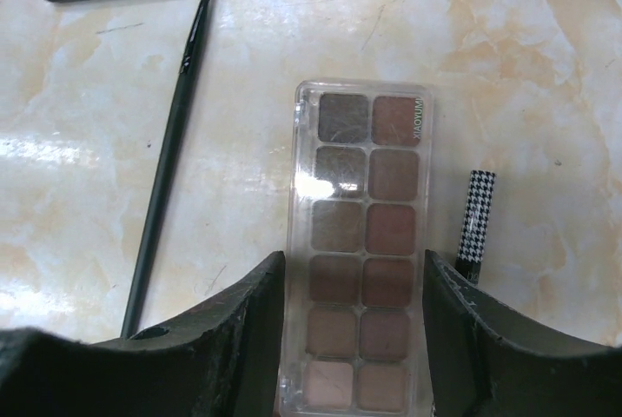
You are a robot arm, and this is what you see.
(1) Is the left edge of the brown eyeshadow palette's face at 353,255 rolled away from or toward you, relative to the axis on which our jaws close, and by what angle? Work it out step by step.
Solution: Normal (right, down, forward): [-0.17, 0.01, -0.98]
Line between the fingertips: [0.99, 0.01, -0.14]
Result: 2° away
